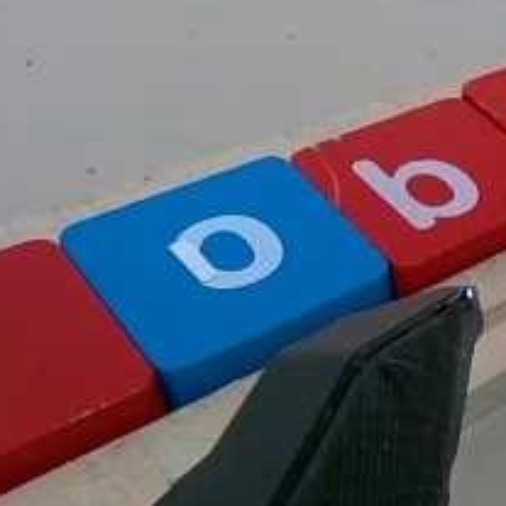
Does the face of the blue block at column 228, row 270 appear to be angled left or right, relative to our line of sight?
left
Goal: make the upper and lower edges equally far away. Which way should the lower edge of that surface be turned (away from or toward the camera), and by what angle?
turn it away from the camera by 46 deg
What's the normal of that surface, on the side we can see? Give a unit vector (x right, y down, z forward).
x=-0.12, y=-0.73, z=-0.68
